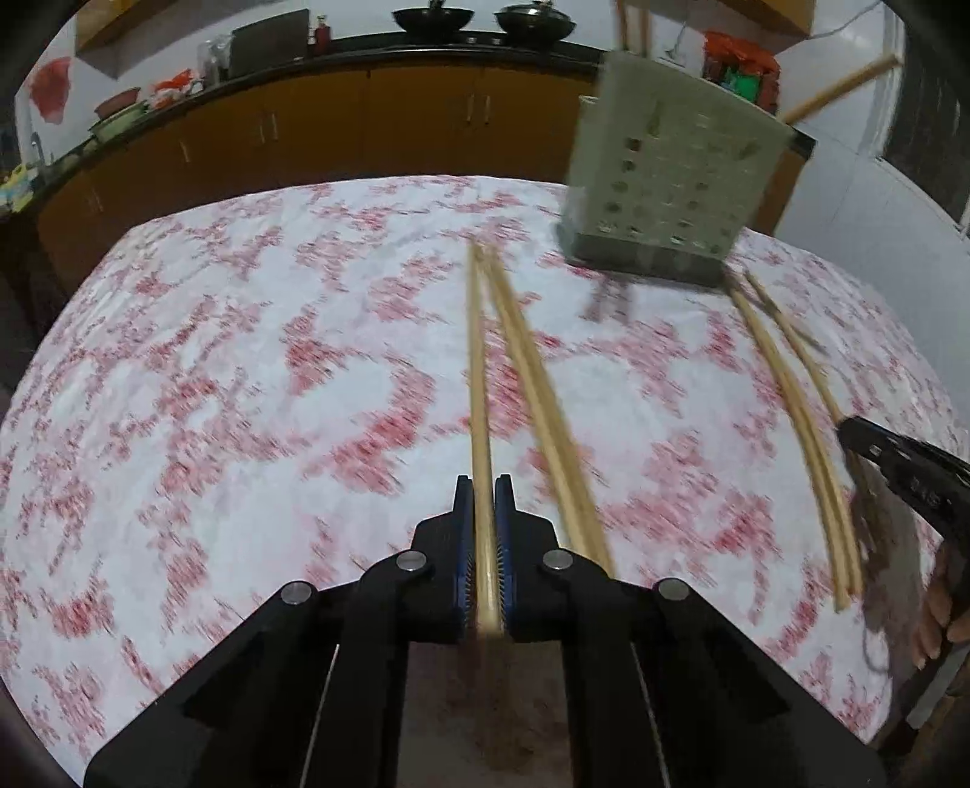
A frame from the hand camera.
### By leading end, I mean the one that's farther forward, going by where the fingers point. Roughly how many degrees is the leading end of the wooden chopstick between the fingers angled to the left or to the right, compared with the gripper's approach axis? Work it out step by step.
Ends: upper column 472, row 242; lower column 490, row 637
Axis, lower to upper (right, down, forward): x=-0.05, y=-0.76, z=0.64
Fingers: x=-0.01, y=-0.27, z=0.96
Result: Left by 3 deg

